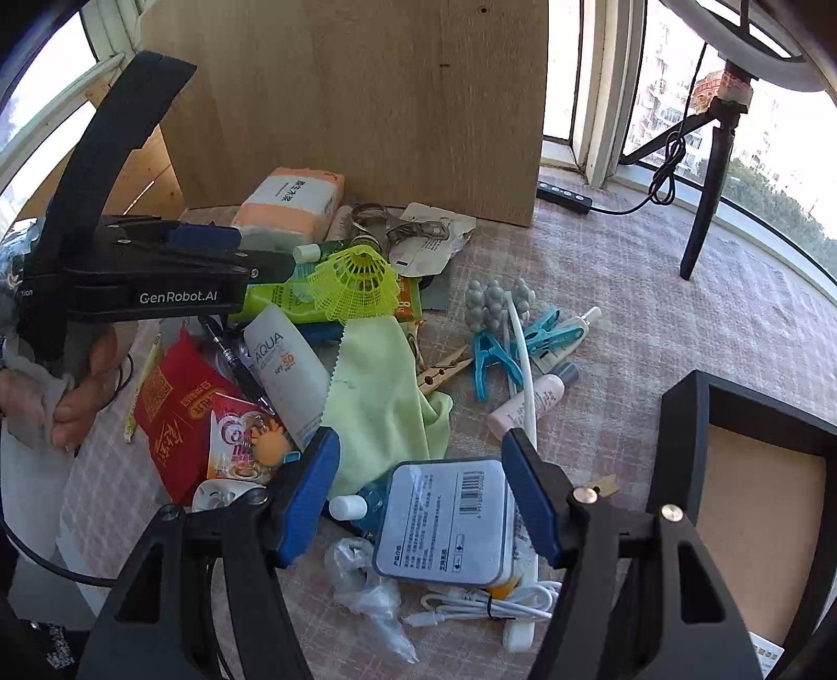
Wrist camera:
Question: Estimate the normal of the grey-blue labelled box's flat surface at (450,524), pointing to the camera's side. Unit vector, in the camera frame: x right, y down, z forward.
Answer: [-0.39, -0.66, -0.64]

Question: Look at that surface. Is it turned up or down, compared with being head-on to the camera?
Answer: up

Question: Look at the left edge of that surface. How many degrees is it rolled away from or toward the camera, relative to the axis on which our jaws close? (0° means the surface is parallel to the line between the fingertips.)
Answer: 23 degrees away

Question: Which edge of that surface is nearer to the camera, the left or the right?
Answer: right

